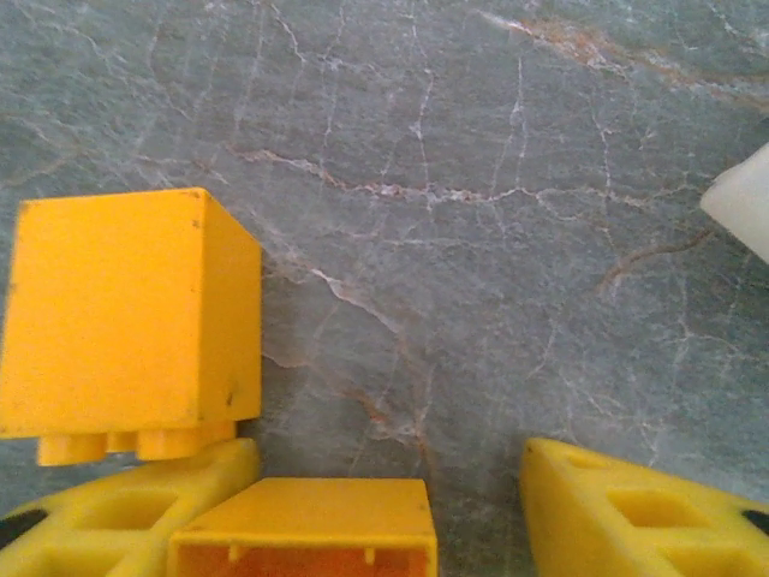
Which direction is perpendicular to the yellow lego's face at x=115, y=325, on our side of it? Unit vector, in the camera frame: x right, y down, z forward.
[-0.05, -0.23, -0.97]

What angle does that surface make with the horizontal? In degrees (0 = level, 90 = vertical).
1 degree

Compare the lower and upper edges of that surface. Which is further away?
the upper edge

